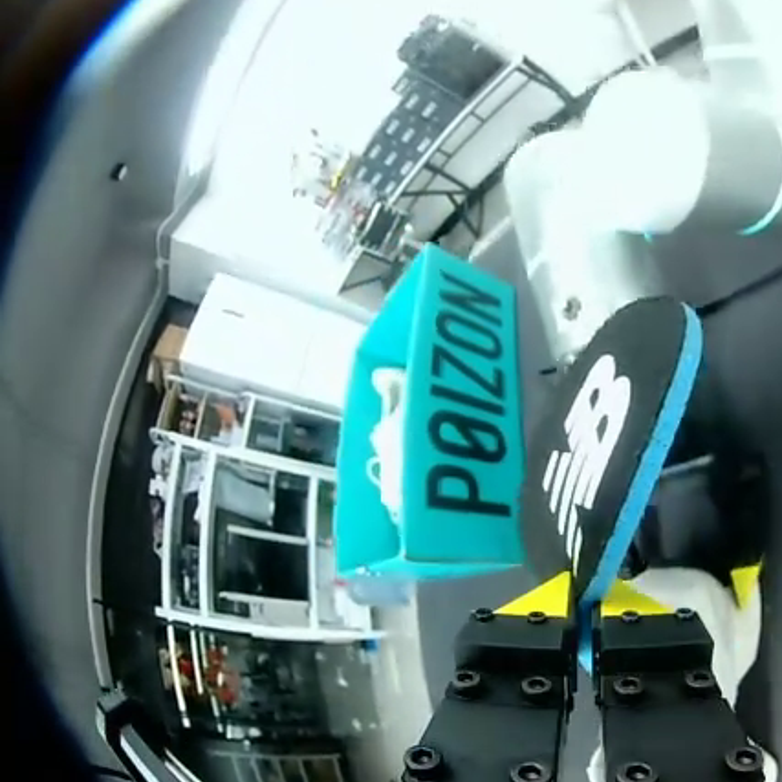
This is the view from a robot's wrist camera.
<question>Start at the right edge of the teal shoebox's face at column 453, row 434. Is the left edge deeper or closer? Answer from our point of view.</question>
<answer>closer</answer>
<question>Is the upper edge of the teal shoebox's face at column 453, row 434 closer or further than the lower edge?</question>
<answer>further</answer>
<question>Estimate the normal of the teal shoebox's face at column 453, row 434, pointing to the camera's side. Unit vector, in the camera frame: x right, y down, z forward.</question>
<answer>x=0.38, y=-0.41, z=-0.83</answer>
